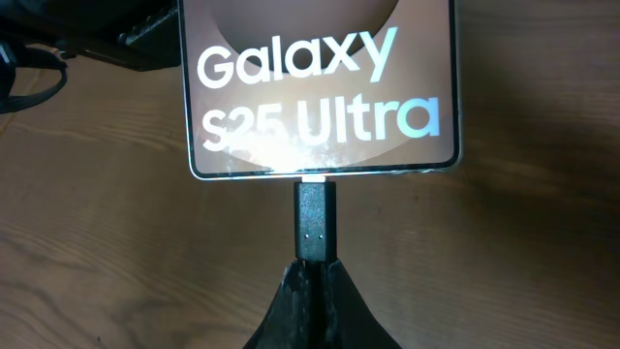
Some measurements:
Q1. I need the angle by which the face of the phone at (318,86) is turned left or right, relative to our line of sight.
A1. Left by 11°.

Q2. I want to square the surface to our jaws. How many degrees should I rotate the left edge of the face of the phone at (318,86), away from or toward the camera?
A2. Turn it toward the camera by 13°.

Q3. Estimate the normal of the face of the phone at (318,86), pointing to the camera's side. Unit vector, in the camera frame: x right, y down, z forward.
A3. [-0.22, 0.10, -0.97]

